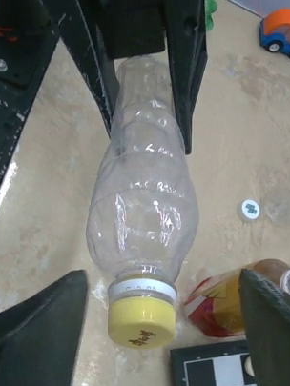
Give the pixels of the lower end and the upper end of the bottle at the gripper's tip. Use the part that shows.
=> 139,348 and 148,56
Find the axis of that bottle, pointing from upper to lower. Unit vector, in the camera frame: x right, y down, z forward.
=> x=-0.02, y=0.80, z=-0.60
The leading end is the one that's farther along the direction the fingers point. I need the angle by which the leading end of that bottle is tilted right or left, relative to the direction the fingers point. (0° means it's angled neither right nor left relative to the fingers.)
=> 0°
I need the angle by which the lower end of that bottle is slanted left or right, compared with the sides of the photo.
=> Left by 2°
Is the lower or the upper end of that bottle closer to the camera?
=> Lower
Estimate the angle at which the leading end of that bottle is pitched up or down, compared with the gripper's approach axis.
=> Up by 9°
